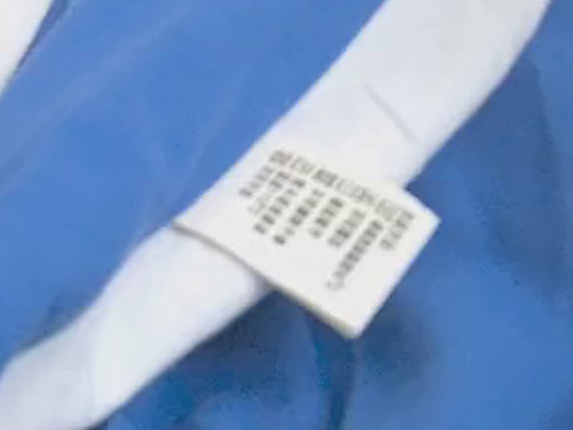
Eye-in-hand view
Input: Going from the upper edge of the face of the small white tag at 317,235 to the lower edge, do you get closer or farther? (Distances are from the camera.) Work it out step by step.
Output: Normal (right, down, forward): (0.36, -0.67, -0.65)
Result: Closer.
